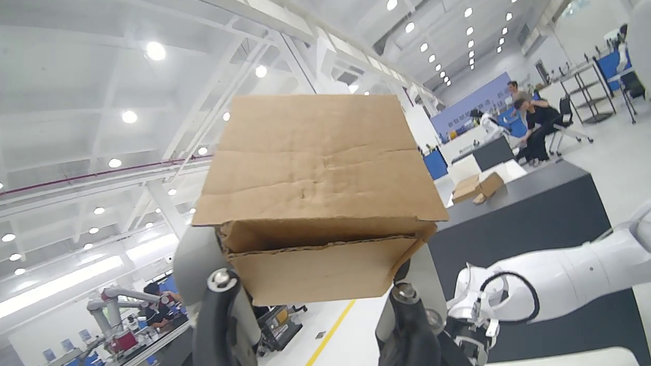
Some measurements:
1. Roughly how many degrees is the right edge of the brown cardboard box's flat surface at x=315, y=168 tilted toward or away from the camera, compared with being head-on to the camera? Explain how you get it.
Normal (right, down, forward): x=0.02, y=-0.70, z=-0.72
Result: 0°
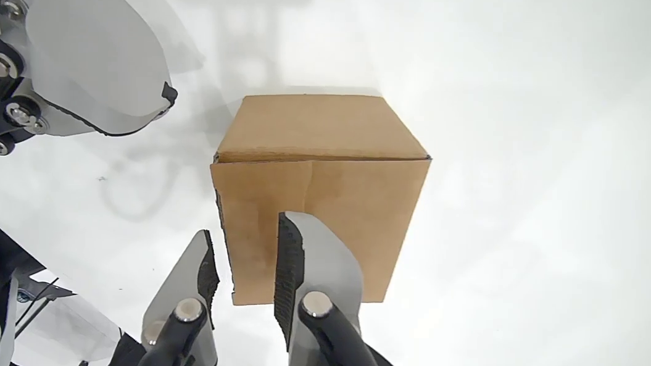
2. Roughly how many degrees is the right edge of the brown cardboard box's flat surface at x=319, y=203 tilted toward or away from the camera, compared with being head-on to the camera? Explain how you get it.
Normal (right, down, forward): x=0.11, y=0.43, z=-0.90
Result: 6° away
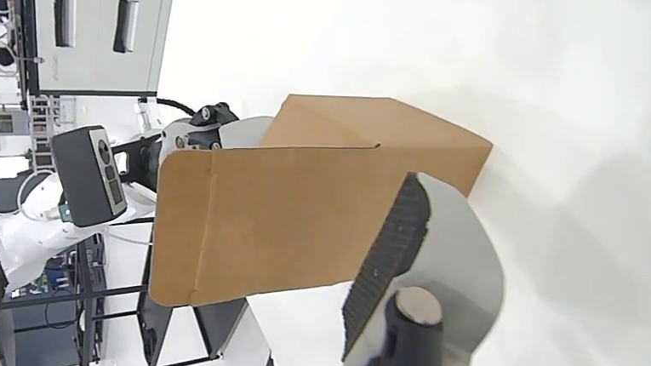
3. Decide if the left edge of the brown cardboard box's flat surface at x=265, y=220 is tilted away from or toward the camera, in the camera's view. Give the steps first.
Normal (right, down, forward): x=0.51, y=0.47, z=-0.72
Result: Toward
